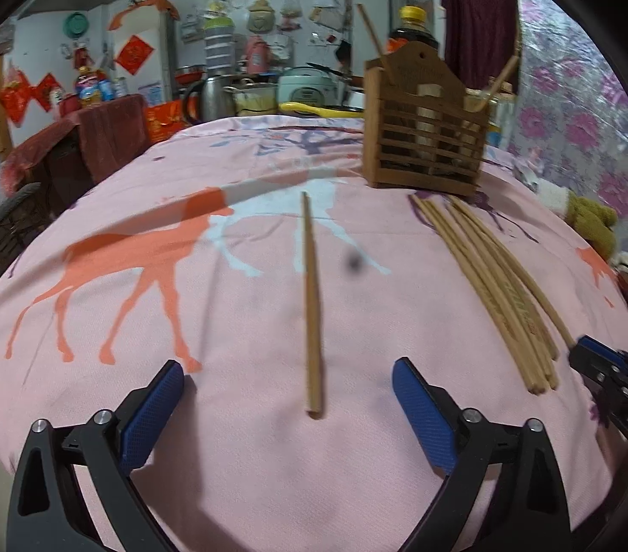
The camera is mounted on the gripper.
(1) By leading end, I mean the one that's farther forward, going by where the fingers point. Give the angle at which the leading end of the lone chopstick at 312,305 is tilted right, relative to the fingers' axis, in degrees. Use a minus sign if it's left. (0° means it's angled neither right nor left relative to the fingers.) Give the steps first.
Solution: Ends: upper 305,191; lower 315,419
Axis, lower to upper (right, down, forward): x=-0.04, y=-0.67, z=0.74
Fingers: x=-0.10, y=-0.22, z=0.97
Result: 2
